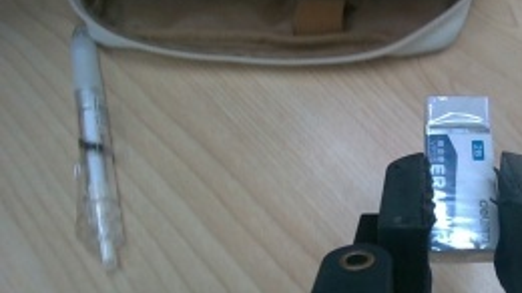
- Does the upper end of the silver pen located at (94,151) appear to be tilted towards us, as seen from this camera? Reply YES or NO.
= NO
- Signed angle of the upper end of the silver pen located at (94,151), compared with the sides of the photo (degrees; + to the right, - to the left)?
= -5
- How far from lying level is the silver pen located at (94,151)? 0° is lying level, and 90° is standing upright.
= 2 degrees
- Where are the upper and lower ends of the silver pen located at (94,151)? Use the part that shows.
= (83,27) and (105,271)
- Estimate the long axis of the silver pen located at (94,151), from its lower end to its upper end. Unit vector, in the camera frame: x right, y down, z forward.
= (-0.22, -0.77, 0.59)
